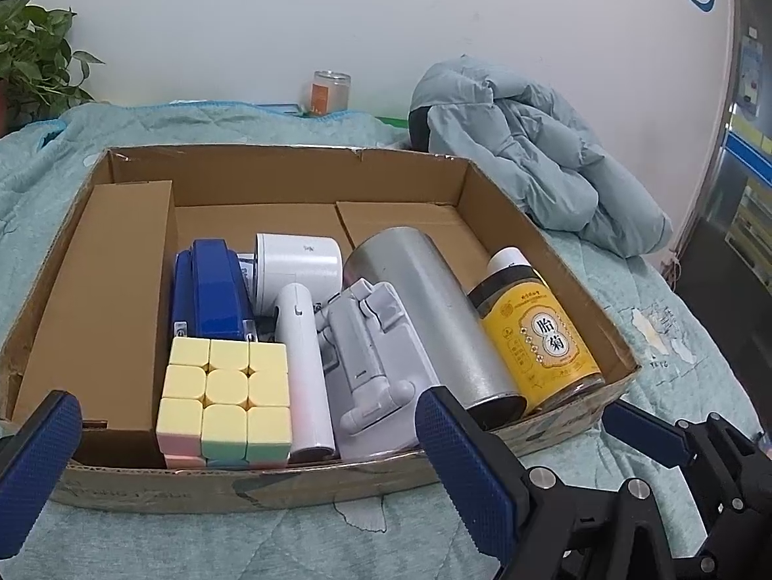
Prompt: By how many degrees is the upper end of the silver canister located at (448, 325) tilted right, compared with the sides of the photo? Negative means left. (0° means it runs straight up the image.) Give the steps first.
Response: Ends: upper (384, 225); lower (504, 428)
Result: -31

